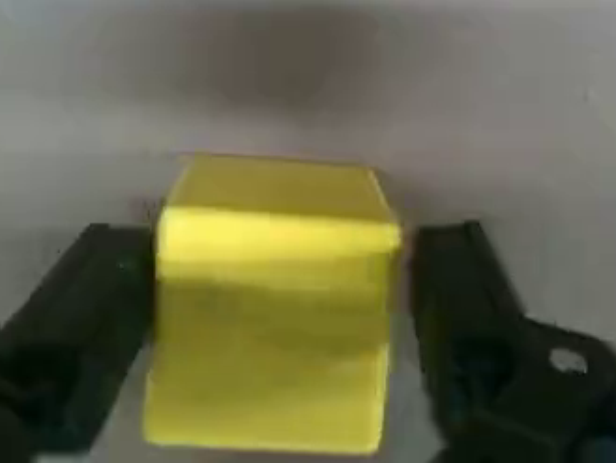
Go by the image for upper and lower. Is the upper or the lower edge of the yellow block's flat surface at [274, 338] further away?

lower

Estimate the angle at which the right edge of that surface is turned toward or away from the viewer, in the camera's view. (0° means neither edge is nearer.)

0°

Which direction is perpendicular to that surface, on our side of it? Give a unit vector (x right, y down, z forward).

[0.04, 0.31, -0.95]

